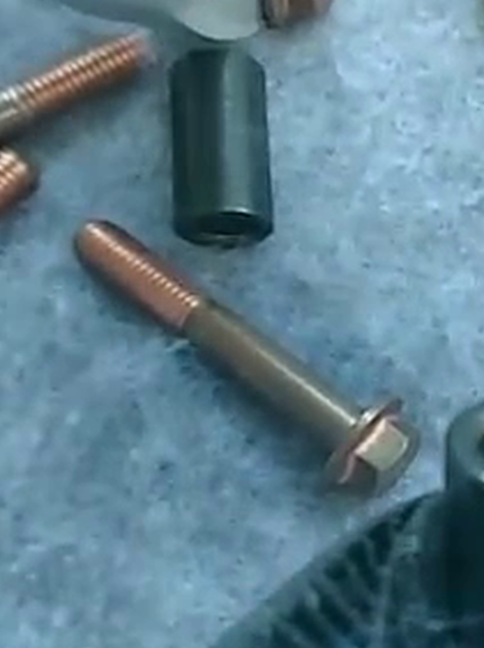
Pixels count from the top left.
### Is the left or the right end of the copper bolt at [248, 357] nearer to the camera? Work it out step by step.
Ends: right [402, 473]; left [80, 230]
Axis, left to right (right, down, forward): x=0.72, y=0.57, z=-0.39
Result: Right

